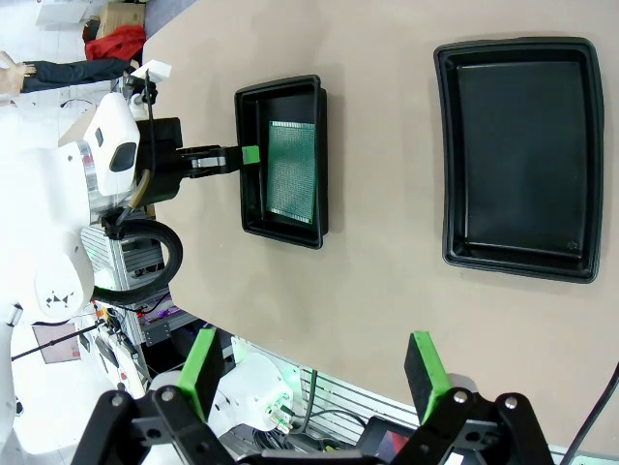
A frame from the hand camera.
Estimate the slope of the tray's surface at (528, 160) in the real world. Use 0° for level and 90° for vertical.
0°.

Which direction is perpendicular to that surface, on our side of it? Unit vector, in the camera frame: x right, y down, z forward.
[-0.64, 0.22, -0.74]

